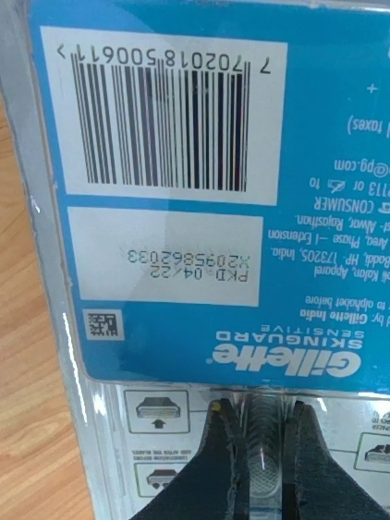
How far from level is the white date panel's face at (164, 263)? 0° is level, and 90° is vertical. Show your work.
Normal (right, down, forward): x=-0.11, y=0.50, z=-0.86
Up: x=0.34, y=0.28, z=-0.90
Result: 29 deg

